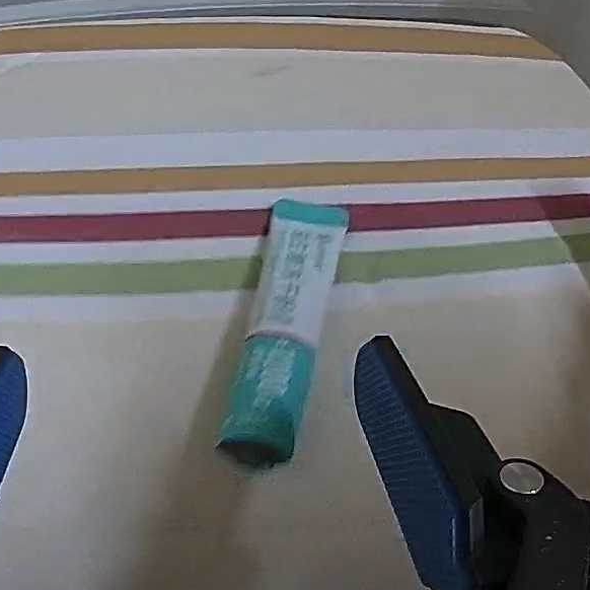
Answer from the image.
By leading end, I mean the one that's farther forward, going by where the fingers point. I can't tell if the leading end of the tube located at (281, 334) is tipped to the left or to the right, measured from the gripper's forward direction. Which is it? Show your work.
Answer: Ends: upper (307, 200); lower (252, 467)
Axis, lower to upper (right, down, forward): [0.13, -0.70, 0.71]
Fingers: [-0.17, -0.41, 0.90]
Result: Right.
